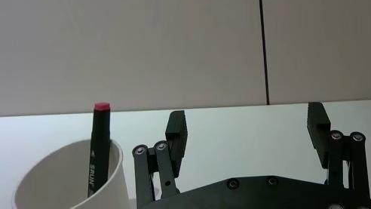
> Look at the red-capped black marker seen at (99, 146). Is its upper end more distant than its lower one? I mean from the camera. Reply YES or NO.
NO
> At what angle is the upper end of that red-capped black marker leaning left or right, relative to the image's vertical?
4° right
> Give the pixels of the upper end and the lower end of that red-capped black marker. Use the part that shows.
(102, 102) and (96, 195)
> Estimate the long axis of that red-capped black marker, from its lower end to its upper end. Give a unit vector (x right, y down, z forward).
x=0.03, y=-0.98, z=-0.18
